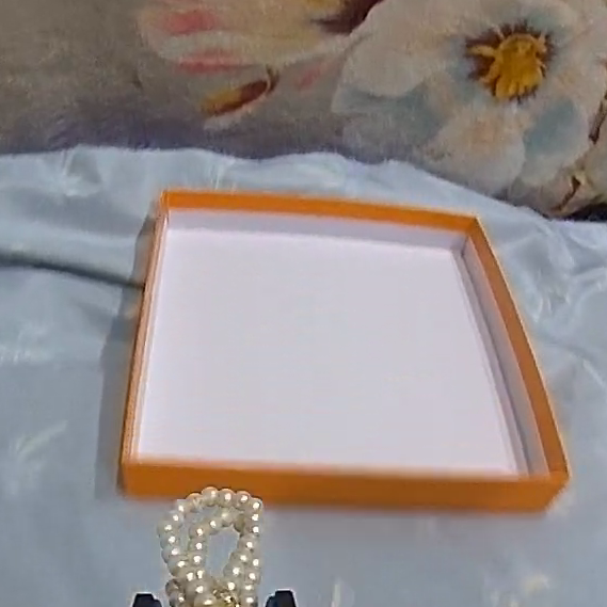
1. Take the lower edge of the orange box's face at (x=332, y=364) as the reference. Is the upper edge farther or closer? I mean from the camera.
farther
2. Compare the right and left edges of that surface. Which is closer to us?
the left edge
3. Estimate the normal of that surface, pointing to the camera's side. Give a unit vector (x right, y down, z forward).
[0.14, -0.74, -0.66]
